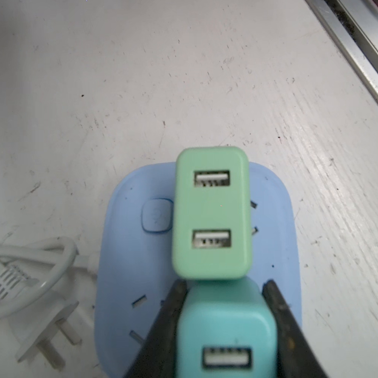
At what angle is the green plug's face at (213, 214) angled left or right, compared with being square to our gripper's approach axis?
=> 5 deg left
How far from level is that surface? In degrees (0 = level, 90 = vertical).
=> 1 deg
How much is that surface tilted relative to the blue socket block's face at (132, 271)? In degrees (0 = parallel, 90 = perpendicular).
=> 2 deg
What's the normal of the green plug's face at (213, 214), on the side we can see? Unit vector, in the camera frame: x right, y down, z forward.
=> (-0.18, -0.12, -0.98)
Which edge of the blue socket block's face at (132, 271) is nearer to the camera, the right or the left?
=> the right edge
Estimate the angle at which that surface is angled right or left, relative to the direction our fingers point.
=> 7 deg left
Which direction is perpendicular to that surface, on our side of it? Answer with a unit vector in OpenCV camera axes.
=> (-0.21, -0.12, -0.97)
